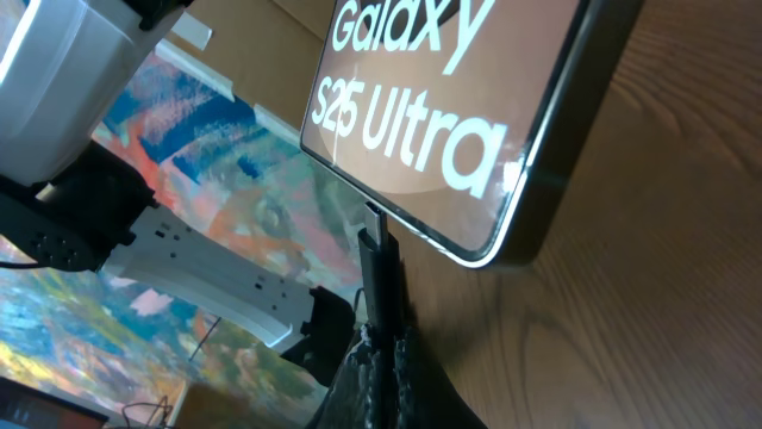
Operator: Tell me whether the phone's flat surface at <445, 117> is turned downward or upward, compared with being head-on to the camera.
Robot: up
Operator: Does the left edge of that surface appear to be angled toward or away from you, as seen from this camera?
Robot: away
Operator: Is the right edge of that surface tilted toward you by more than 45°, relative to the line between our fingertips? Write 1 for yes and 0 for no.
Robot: 1
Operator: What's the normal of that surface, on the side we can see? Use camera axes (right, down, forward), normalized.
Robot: [-0.82, -0.15, -0.55]
